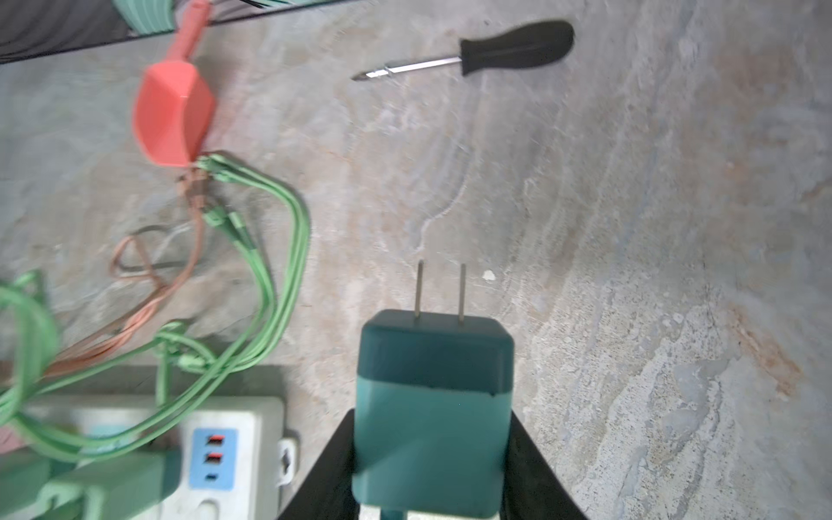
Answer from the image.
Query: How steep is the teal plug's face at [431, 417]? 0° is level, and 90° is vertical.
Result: 14°
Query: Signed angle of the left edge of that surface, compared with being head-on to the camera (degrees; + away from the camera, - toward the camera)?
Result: 3
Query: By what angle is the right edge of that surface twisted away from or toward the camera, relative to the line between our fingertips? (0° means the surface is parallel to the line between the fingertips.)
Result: toward by 4°
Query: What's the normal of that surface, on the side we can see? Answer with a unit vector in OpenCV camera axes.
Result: x=-0.10, y=0.05, z=-0.99
